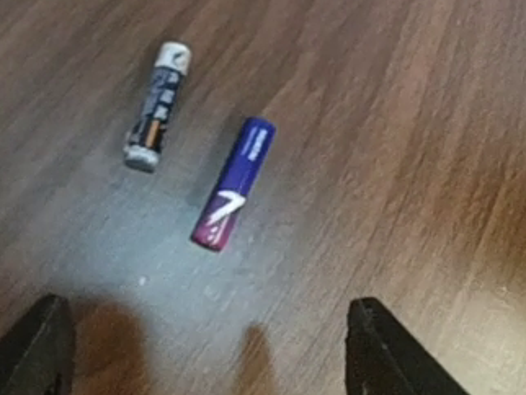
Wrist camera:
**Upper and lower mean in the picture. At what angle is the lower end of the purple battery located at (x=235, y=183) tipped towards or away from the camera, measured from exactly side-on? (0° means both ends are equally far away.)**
16 degrees towards

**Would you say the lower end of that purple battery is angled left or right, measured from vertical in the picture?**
left

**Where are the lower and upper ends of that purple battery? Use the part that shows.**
(x=205, y=247) and (x=264, y=119)

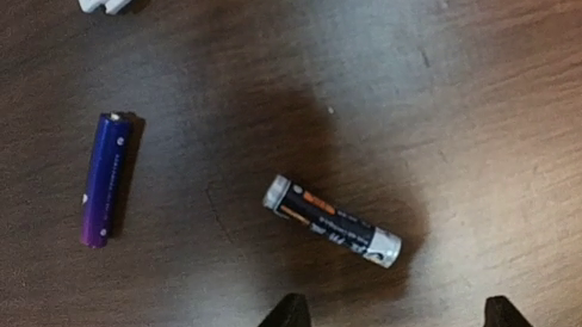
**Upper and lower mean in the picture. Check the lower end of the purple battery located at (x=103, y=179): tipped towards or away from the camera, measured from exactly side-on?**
away

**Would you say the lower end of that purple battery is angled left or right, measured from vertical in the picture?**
left

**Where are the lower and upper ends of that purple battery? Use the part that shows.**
(x=93, y=248) and (x=117, y=112)

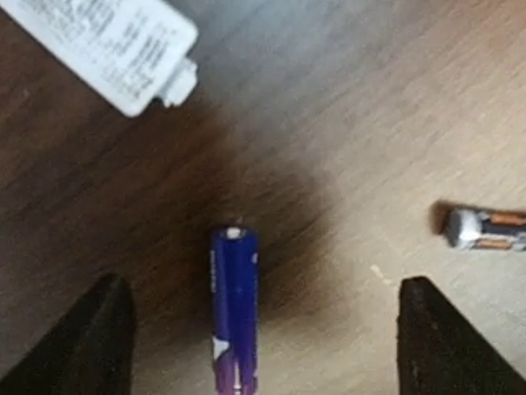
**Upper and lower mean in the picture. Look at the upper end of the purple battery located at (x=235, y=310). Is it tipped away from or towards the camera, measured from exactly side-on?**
towards

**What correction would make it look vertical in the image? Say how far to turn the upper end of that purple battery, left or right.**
turn it 2 degrees right

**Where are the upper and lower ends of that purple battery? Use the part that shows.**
(x=233, y=226) and (x=238, y=394)

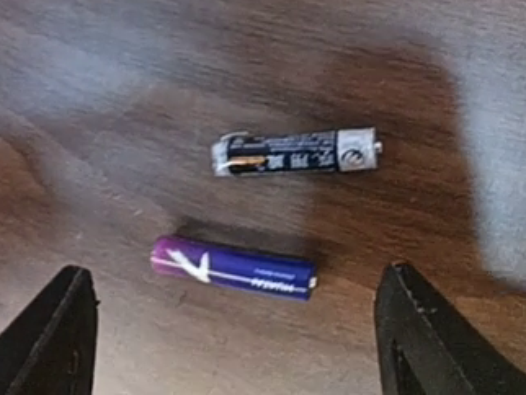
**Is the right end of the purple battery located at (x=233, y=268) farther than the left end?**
no

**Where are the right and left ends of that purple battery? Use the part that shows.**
(x=316, y=281) and (x=152, y=251)

